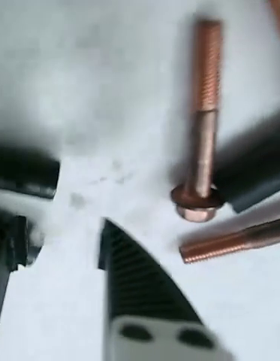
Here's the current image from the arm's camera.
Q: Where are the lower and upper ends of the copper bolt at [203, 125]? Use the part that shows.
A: [196, 221] and [211, 19]
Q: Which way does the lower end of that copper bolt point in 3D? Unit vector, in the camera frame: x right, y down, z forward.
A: (0.00, 0.92, 0.40)
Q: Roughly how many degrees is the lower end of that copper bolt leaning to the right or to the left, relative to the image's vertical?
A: 4 deg to the left
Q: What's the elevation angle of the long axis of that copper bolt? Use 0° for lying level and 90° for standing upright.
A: 5 deg
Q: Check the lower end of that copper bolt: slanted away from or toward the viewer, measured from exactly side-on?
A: away from the viewer
